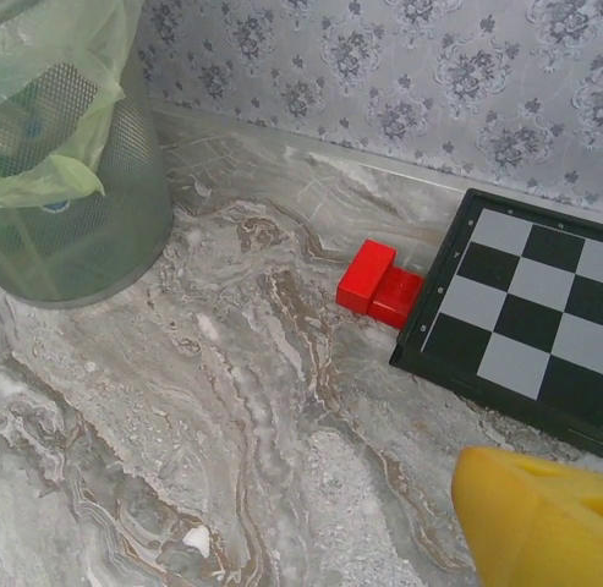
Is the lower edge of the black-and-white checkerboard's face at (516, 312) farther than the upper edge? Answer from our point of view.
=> No
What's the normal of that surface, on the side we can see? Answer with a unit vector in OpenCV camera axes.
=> x=0.00, y=-0.54, z=-0.84
